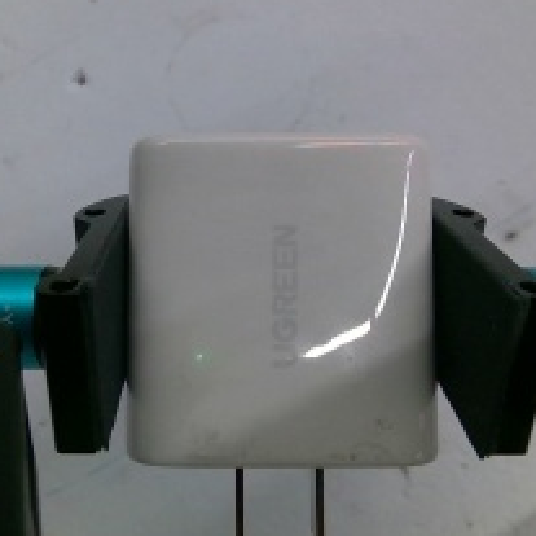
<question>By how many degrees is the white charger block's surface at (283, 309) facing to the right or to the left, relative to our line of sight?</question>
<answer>5° right</answer>
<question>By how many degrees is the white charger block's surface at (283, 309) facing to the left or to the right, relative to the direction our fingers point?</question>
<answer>1° left</answer>
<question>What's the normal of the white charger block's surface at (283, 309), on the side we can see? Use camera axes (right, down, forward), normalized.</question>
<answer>[0.06, -0.02, -1.00]</answer>
